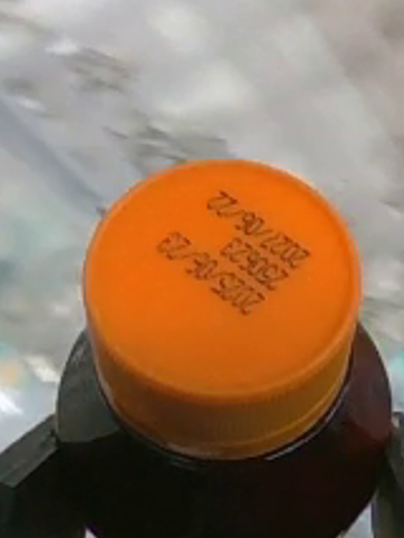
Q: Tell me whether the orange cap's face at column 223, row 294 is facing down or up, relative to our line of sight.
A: Up.
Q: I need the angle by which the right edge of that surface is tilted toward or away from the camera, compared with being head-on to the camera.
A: 1 deg toward the camera.
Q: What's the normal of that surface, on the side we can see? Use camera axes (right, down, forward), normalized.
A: (-0.03, -0.53, -0.85)
